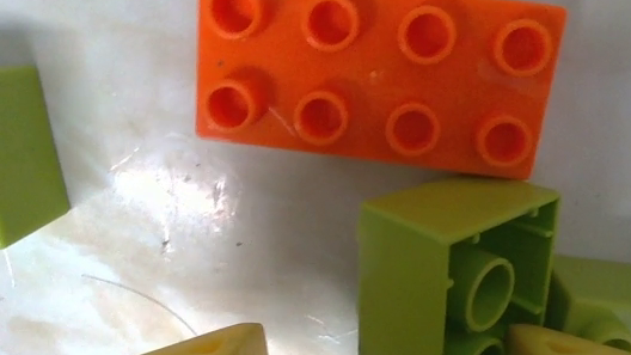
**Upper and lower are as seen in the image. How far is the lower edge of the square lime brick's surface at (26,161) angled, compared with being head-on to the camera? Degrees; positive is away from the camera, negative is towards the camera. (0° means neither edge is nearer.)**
-3

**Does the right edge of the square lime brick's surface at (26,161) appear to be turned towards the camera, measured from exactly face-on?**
No.

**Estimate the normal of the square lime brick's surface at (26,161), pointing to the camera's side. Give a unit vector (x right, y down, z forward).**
[0.98, -0.02, -0.21]

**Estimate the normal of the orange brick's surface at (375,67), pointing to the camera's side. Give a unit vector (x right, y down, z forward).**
[-0.16, 0.29, -0.95]

